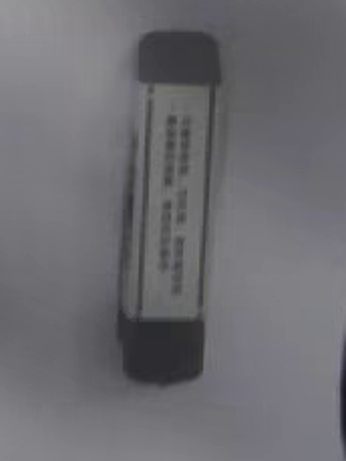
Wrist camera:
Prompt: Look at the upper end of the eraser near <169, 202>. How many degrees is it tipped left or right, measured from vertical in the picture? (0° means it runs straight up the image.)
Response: Right by 4°.

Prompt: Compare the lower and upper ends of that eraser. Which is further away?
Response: Lower.

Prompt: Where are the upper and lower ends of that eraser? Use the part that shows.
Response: <182, 31> and <156, 383>

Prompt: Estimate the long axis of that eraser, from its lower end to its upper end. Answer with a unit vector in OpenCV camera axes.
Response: [0.08, -0.96, -0.26]

